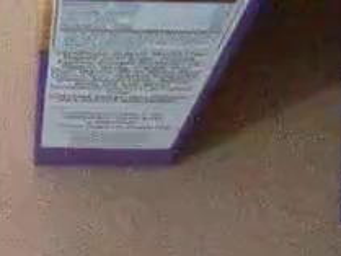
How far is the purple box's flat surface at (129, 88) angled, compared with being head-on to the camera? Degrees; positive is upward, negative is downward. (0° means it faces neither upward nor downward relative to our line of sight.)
-71
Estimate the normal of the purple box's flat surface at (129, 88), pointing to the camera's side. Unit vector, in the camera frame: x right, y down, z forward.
[0.02, 0.95, -0.30]
